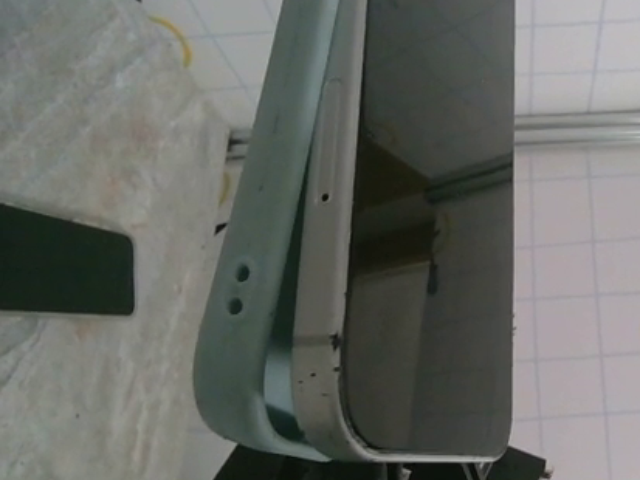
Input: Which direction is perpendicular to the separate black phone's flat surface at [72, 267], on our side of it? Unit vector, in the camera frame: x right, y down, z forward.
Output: [0.95, -0.08, -0.31]
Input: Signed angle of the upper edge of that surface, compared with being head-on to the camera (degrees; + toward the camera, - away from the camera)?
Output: -8
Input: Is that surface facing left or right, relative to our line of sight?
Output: right
